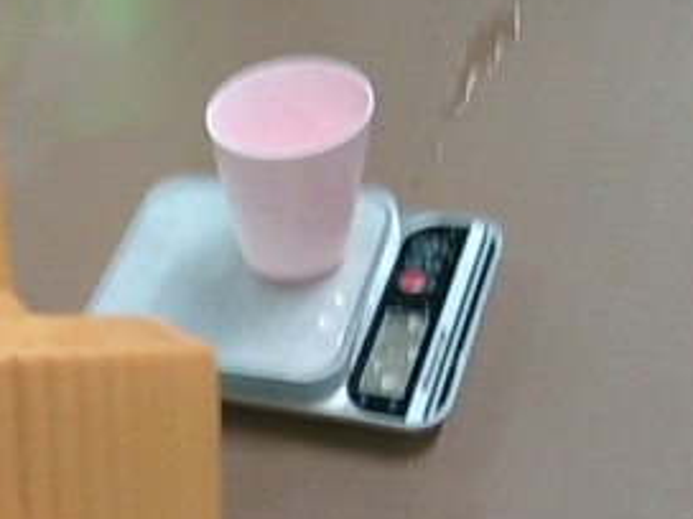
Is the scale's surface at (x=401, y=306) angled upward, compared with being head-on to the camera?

yes

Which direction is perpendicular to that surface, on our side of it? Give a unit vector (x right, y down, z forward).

(0.05, -0.72, -0.69)

